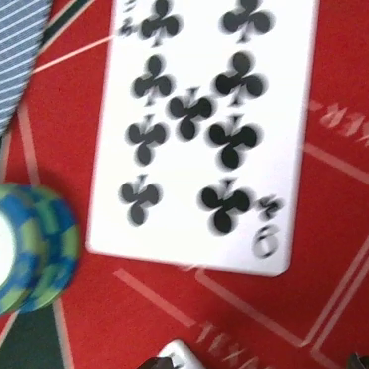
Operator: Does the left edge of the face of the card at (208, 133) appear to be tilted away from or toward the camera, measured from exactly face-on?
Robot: away from the camera
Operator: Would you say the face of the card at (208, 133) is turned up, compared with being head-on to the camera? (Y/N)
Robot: Y
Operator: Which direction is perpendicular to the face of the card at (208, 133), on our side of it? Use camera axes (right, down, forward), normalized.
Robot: (-0.43, -0.17, -0.89)
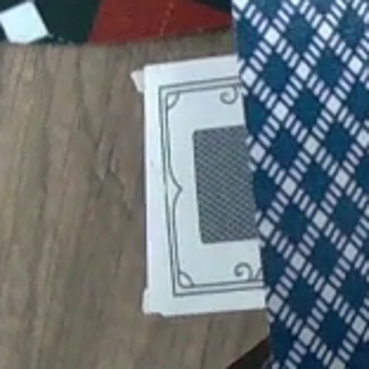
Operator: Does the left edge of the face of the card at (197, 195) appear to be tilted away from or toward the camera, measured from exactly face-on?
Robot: away from the camera
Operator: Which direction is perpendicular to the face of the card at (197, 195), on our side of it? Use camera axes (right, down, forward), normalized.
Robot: (-0.56, 0.05, -0.83)
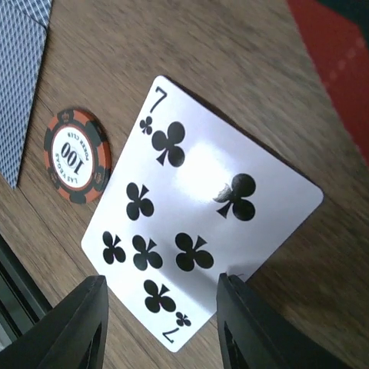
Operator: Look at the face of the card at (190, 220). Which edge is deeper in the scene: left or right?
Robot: the left edge
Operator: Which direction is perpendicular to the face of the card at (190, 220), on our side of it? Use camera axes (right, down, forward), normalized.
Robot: (-0.50, 0.19, -0.85)
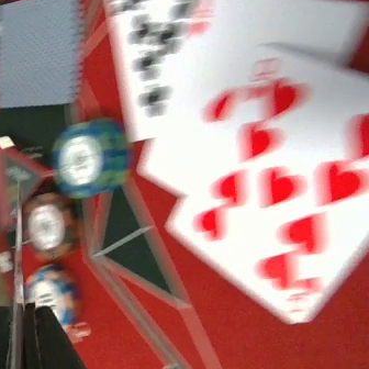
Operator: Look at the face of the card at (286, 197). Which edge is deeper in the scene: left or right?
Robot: the left edge
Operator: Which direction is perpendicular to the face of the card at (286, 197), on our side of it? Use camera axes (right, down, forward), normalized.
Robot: (-0.54, 0.09, -0.84)
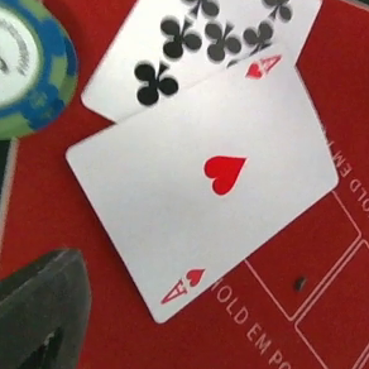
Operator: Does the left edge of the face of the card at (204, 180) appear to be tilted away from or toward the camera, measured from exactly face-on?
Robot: toward the camera
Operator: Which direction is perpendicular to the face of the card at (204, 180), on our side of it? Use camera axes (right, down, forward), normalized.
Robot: (0.39, 0.03, -0.92)
